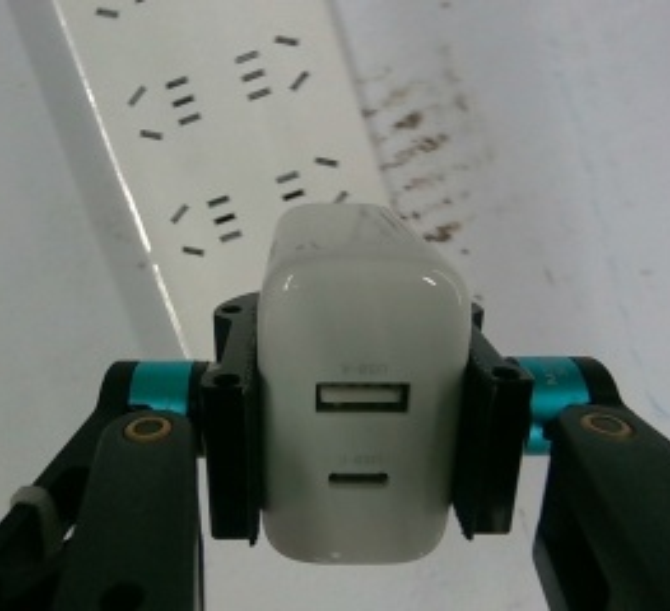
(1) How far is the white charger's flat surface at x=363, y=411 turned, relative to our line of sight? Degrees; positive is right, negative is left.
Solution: 7
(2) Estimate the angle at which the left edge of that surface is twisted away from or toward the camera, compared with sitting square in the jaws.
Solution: 2° away
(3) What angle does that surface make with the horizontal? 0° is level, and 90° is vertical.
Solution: 7°
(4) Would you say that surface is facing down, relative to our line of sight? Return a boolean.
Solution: True
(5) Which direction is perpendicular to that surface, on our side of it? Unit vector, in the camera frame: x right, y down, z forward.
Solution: x=0.06, y=0.27, z=-0.96
